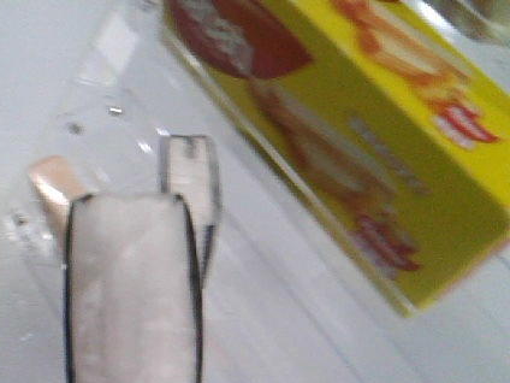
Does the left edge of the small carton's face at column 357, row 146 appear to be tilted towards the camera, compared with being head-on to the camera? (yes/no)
No

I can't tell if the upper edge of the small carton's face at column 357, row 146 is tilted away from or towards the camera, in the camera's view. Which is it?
Towards the camera

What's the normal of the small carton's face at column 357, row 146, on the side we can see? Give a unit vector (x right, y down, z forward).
[-0.76, 0.44, -0.47]

